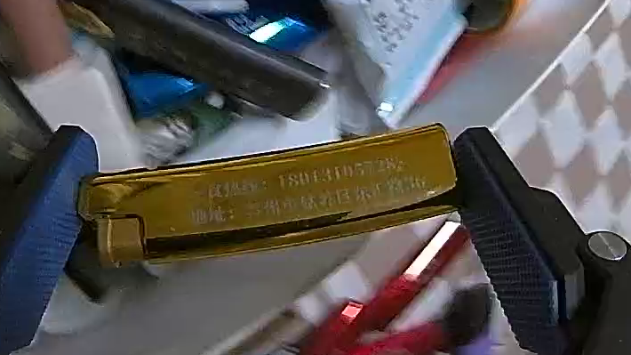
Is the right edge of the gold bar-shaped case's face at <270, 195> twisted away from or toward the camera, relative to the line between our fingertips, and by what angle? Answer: 0°.
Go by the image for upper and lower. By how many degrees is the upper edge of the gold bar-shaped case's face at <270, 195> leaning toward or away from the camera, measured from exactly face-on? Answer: Away from the camera by 16°.
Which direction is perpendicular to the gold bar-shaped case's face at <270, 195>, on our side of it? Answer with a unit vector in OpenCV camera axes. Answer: (0.07, -0.31, -0.95)
